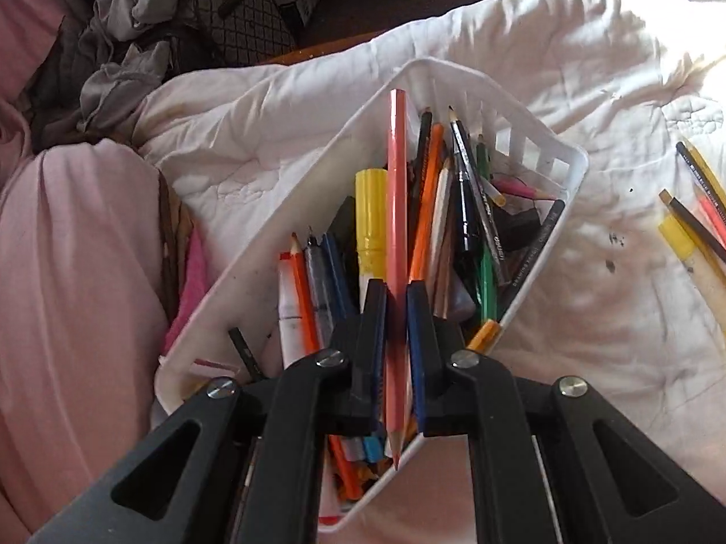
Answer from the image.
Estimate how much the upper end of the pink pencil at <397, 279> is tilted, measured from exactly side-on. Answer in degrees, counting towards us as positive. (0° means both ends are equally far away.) -8
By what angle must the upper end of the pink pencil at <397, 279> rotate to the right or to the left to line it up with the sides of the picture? 0°.
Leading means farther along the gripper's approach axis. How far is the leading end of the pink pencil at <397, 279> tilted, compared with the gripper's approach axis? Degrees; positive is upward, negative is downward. 55
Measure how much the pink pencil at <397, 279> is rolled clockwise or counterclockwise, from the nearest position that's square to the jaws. 0°.
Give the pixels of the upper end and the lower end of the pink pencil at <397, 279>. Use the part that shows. <397, 89> and <396, 467>
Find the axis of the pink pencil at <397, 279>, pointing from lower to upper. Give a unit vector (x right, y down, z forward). (0.03, -0.99, 0.13)
